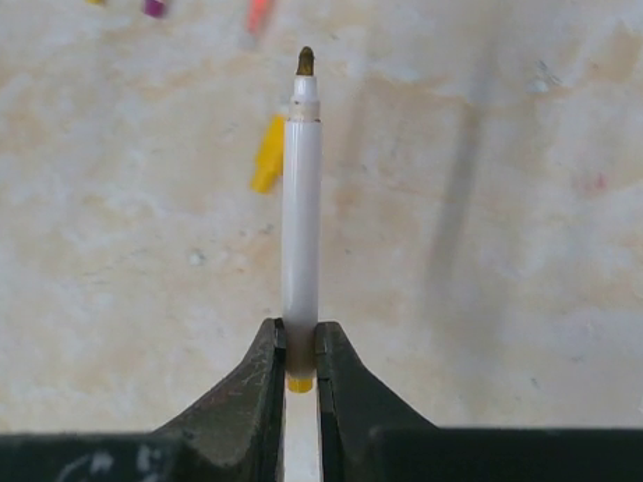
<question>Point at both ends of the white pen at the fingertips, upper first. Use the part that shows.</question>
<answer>(303, 47) and (301, 392)</answer>
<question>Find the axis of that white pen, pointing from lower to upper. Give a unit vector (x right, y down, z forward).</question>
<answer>[0.01, -0.97, -0.24]</answer>
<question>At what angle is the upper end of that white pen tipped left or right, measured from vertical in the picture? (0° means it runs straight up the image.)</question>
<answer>0°</answer>
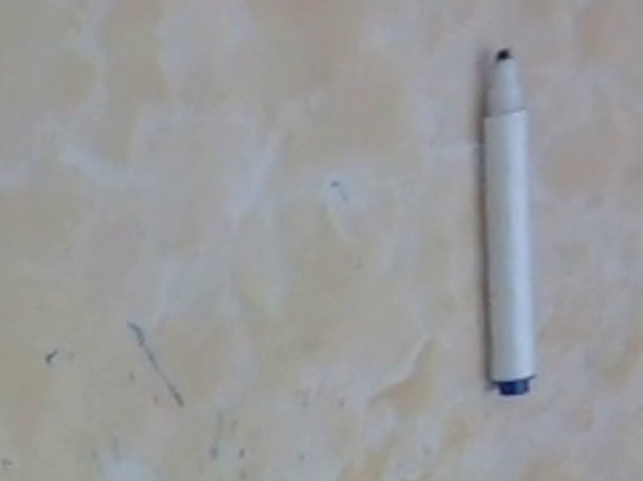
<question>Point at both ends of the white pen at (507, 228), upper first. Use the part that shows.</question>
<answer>(501, 49) and (513, 394)</answer>
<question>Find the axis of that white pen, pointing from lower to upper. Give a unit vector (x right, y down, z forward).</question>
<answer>[-0.15, -0.98, -0.12]</answer>
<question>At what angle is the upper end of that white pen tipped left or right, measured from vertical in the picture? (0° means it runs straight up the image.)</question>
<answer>left by 2°</answer>
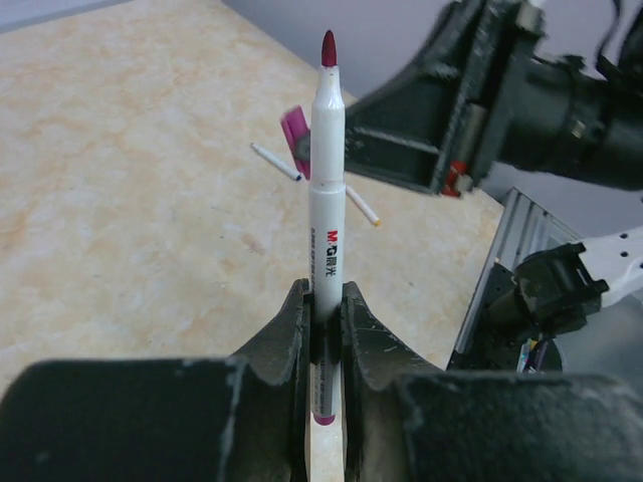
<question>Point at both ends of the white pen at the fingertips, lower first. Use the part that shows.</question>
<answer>(324, 424) and (328, 30)</answer>
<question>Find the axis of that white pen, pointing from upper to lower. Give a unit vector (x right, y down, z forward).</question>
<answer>[0.00, 0.88, 0.48]</answer>
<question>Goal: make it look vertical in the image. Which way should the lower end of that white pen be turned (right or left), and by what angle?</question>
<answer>turn it right by 1°</answer>
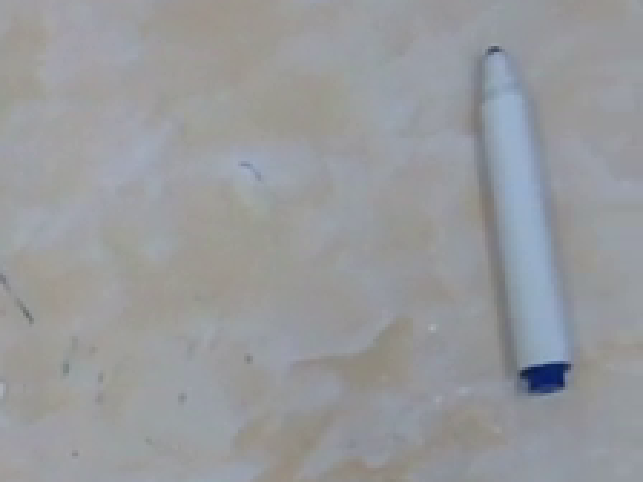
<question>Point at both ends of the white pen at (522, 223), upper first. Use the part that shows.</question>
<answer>(495, 48) and (548, 392)</answer>
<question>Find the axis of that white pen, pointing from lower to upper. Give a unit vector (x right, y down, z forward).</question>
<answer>[-0.14, -0.91, 0.39]</answer>
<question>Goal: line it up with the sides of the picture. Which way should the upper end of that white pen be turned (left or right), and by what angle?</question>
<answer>turn it right by 9°</answer>
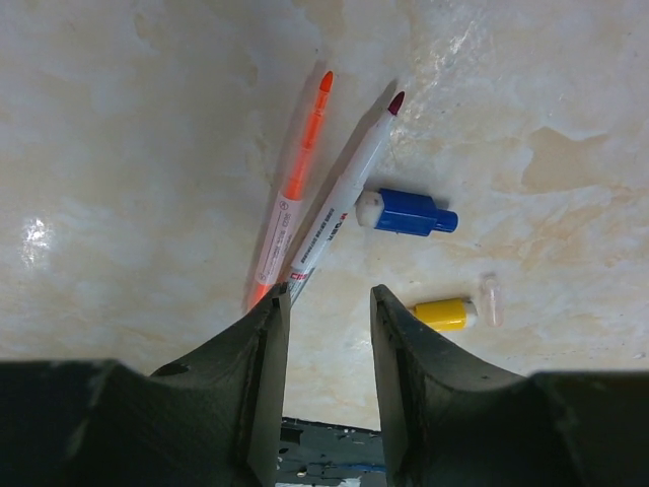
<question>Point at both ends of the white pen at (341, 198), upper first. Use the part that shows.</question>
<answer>(402, 91) and (284, 299)</answer>
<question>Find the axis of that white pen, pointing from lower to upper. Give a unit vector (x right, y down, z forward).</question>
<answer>[0.41, -0.71, -0.58]</answer>
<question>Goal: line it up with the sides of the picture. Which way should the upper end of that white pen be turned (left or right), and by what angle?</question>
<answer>turn it left by 30°</answer>
